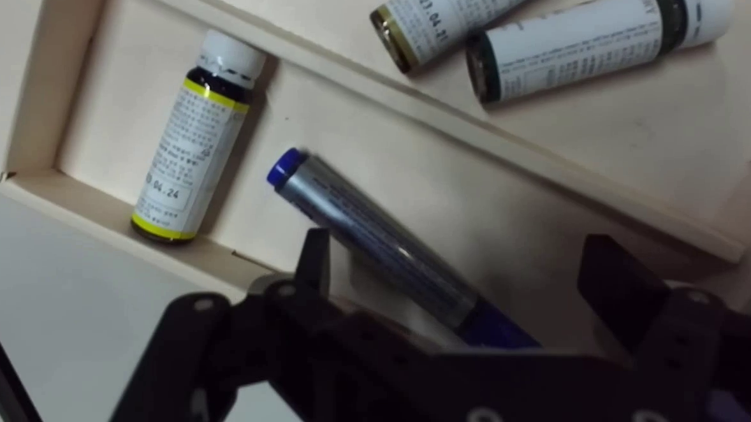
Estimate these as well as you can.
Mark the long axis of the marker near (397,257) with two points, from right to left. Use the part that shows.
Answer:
(527,363) and (278,160)
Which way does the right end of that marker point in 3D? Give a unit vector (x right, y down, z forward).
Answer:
(0.77, 0.63, 0.07)
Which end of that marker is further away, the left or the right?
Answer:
Right.
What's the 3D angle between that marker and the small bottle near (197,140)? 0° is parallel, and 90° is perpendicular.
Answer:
75 degrees.
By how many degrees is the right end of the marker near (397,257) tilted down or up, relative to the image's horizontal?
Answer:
Down by 39 degrees.
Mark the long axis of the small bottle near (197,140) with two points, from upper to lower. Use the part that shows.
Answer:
(237,40) and (157,241)
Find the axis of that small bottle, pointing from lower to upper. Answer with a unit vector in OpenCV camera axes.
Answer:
(0.42, -0.89, -0.17)
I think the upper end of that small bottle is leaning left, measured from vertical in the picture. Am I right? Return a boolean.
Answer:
False
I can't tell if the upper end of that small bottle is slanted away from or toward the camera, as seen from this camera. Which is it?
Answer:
Toward.
